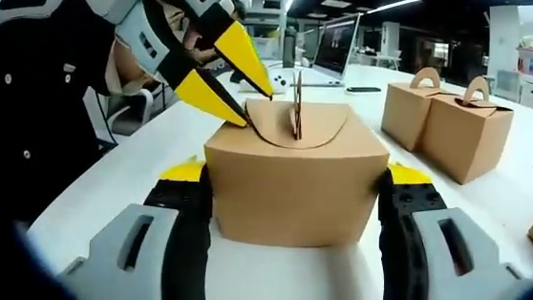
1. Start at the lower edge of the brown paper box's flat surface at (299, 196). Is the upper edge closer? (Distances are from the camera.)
yes
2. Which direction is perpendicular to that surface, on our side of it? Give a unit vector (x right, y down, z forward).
x=-0.14, y=0.49, z=-0.86
